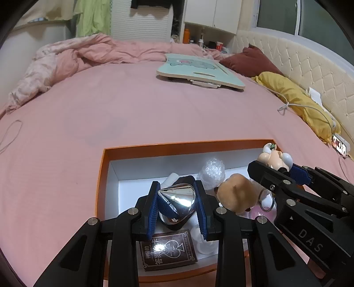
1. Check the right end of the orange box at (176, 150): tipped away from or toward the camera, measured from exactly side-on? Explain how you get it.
Ends: right (276, 140); left (76, 160)
Axis, left to right (right, down, forward): (0.97, -0.08, 0.24)
Result: Away
